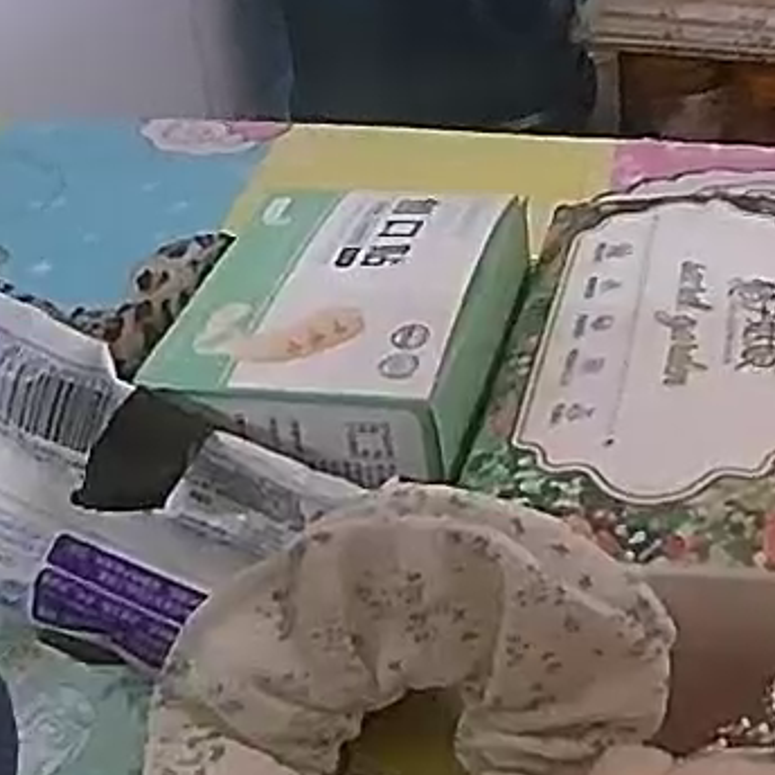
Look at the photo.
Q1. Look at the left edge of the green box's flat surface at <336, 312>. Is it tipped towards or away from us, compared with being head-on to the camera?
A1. away

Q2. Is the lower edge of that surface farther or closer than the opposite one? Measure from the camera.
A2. closer

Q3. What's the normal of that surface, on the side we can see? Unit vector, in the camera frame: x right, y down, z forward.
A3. (-0.17, -0.79, -0.58)

